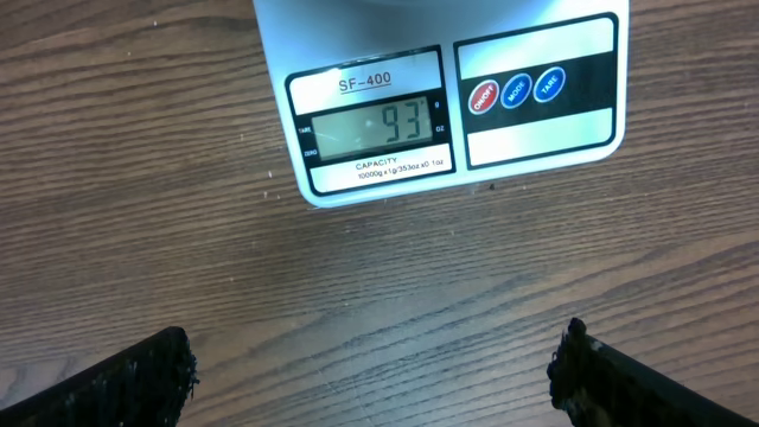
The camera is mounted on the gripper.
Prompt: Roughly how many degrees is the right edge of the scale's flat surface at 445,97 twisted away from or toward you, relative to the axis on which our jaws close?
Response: 0 deg.

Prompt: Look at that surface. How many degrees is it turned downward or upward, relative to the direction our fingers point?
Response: 7 deg upward.

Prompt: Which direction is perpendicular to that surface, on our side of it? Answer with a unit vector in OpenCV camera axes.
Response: [0.00, 0.33, -0.94]

